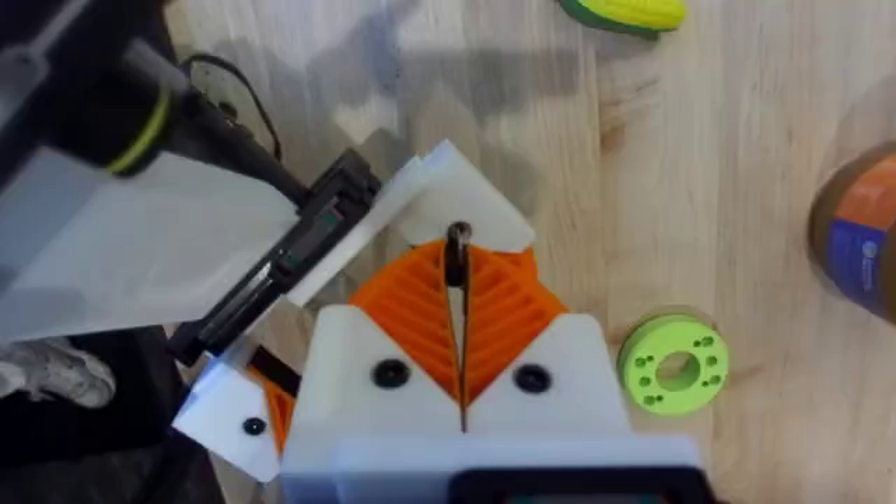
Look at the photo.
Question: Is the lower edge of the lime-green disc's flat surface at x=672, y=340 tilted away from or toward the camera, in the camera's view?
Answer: away

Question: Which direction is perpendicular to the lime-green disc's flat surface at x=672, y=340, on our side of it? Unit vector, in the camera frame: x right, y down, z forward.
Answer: x=0.04, y=0.30, z=-0.95

